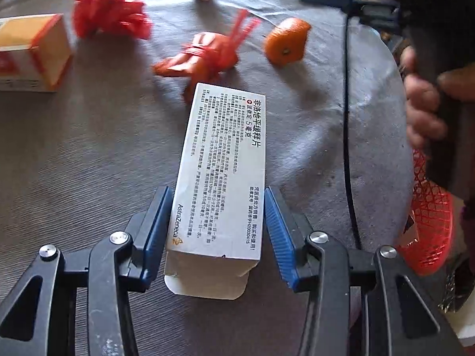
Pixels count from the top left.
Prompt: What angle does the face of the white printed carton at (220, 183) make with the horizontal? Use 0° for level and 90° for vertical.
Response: 7°

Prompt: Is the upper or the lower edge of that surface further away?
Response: upper

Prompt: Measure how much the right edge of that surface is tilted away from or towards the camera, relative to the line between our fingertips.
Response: 6° away

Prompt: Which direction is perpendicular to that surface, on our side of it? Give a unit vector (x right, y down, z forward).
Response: [0.19, -0.43, -0.88]

